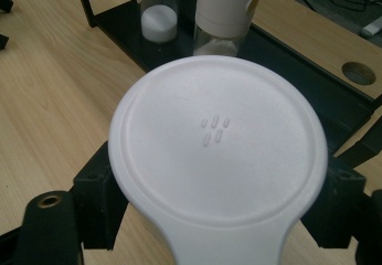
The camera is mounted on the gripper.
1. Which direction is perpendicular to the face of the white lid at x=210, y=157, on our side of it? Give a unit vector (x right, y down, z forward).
(0.03, -0.45, -0.89)
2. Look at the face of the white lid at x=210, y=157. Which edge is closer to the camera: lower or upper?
Lower
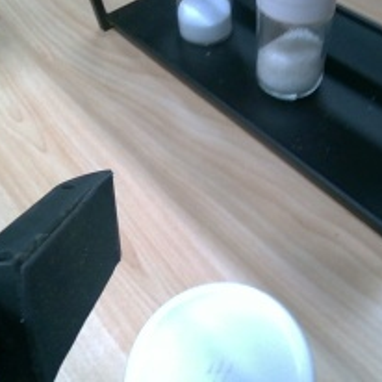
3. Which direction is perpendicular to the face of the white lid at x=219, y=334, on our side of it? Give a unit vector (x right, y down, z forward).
(-0.16, -0.49, -0.86)
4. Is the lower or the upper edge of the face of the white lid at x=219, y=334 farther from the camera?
Upper
